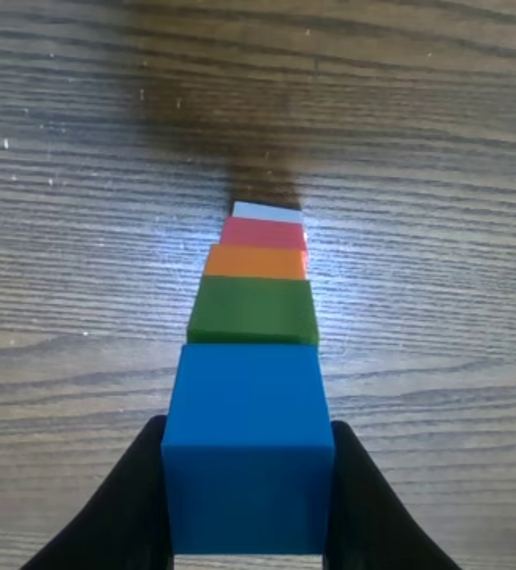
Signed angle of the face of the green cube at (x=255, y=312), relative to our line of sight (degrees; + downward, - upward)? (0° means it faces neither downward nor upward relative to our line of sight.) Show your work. Normal (right, down, forward): [0.03, -0.90, -0.44]
Result: -61
